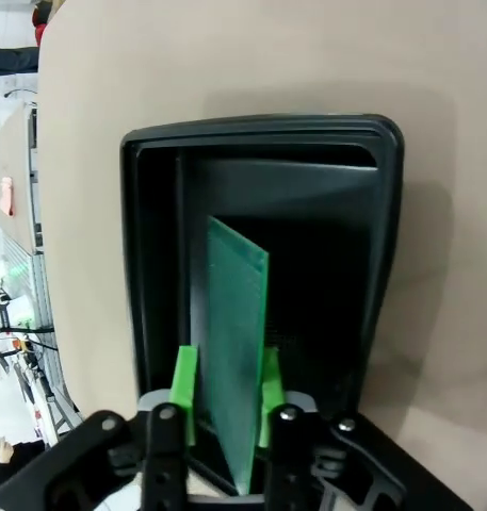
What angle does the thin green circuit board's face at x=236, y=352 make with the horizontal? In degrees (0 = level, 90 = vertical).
23°.
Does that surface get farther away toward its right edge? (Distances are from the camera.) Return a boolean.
False
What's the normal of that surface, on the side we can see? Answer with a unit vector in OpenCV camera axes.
(-0.94, 0.01, -0.35)
